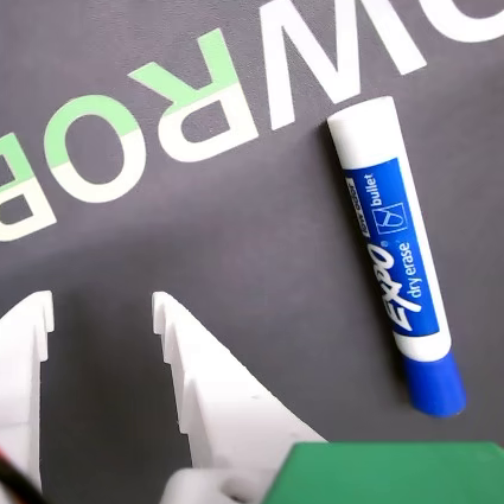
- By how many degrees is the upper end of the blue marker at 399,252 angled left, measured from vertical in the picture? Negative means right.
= 16
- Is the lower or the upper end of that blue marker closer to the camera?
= Upper.
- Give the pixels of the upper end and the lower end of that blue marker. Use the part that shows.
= 357,105 and 443,416
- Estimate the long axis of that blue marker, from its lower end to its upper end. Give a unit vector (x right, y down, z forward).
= [-0.31, -0.88, -0.37]
